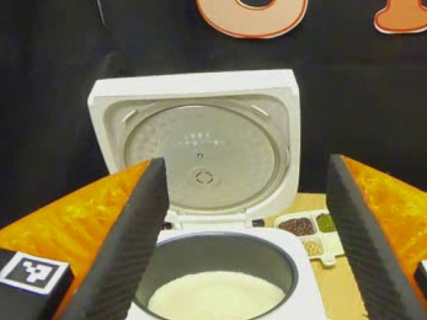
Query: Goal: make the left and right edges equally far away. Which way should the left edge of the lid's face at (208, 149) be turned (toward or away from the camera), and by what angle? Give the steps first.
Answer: Normal (right, down, forward): x=-0.09, y=0.66, z=-0.74
Result: turn it 7 degrees toward the camera
